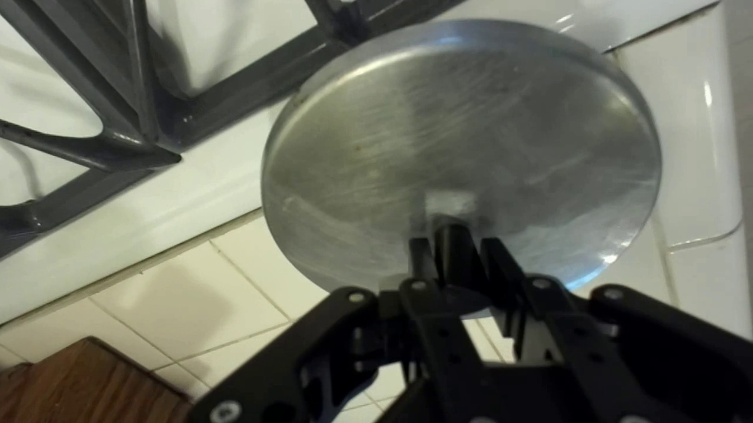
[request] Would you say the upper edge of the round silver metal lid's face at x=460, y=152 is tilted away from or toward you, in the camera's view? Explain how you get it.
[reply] Normal (right, down, forward): x=-0.04, y=0.66, z=-0.75
Result: toward
